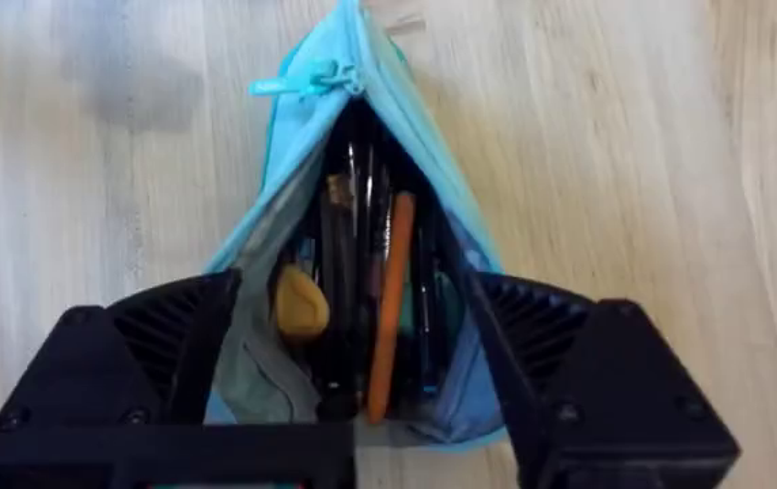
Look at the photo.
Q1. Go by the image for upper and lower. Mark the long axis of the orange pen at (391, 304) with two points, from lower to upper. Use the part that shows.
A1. (374, 423) and (407, 192)

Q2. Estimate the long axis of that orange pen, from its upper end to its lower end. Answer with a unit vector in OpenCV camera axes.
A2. x=-0.14, y=0.99, z=-0.05

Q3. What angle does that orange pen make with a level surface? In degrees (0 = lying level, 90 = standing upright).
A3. 5°

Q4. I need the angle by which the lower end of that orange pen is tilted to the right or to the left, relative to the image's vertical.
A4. 8° left

